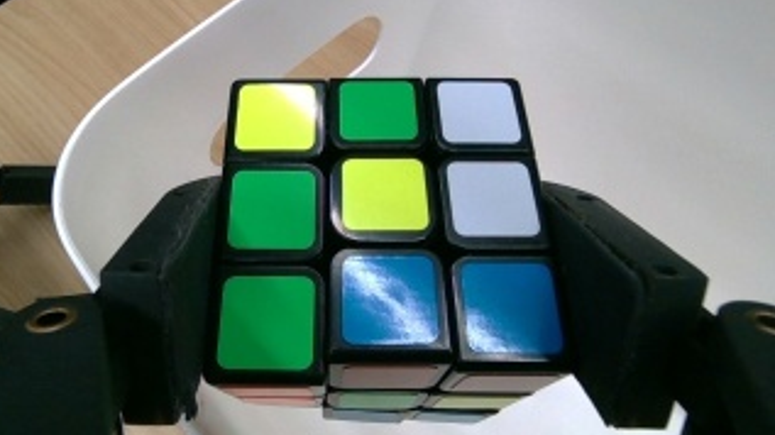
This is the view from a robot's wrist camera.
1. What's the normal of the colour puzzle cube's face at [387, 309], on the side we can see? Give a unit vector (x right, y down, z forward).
[0.07, -0.42, -0.90]
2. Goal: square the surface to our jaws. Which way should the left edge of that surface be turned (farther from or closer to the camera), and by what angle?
Turn it 2 degrees closer to the camera
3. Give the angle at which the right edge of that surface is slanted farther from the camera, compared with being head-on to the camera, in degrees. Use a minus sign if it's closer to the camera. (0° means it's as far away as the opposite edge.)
4
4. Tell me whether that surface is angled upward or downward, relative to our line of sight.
Up
